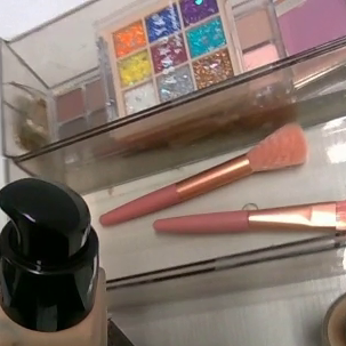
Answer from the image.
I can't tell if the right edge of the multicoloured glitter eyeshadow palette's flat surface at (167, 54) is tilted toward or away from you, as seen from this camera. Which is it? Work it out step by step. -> Normal (right, down, forward): (-0.27, -0.34, -0.90)
Result: toward
